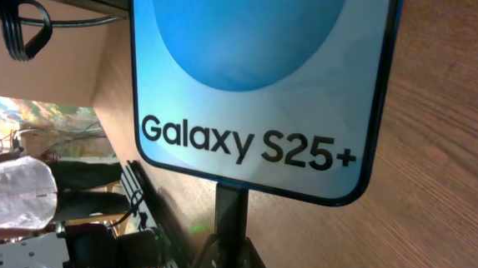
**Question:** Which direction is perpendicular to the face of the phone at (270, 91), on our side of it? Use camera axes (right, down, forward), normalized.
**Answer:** [-0.39, 0.16, -0.91]

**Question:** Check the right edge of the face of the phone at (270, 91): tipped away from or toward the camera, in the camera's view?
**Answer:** toward

